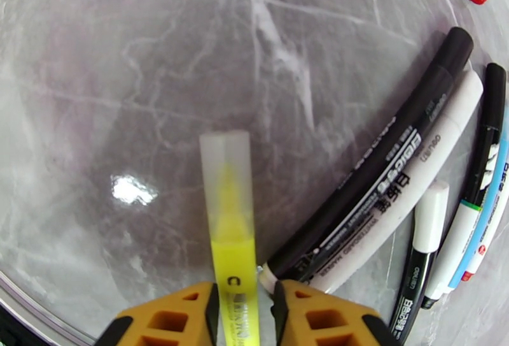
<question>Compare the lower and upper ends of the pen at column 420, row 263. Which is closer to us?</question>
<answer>The upper end</answer>
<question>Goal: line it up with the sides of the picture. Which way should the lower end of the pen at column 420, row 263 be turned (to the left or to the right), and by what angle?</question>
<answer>Turn it to the right by 15°</answer>
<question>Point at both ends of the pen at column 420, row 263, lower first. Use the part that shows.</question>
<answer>column 392, row 341 and column 435, row 180</answer>
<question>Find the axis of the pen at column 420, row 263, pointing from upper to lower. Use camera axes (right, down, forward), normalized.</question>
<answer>(0.10, 0.95, 0.28)</answer>
